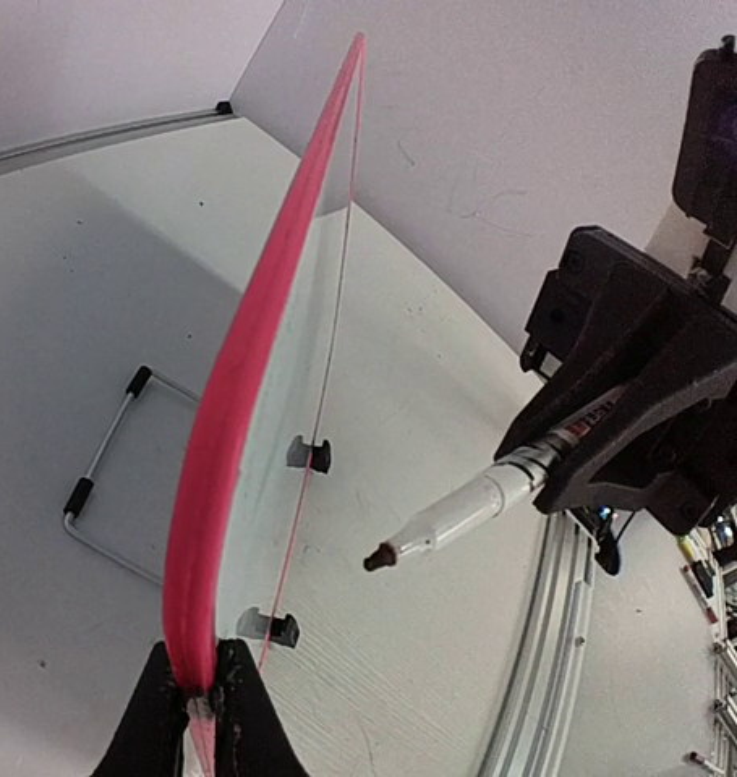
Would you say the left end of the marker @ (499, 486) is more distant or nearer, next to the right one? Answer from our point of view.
Nearer

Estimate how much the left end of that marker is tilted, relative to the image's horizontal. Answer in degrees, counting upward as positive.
-35

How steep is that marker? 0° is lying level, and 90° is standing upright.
13°

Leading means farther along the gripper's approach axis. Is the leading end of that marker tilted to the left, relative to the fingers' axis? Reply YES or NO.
NO

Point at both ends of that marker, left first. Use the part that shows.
(367, 570) and (625, 390)

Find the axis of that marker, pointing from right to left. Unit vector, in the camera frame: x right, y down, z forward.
(-0.73, 0.28, -0.62)

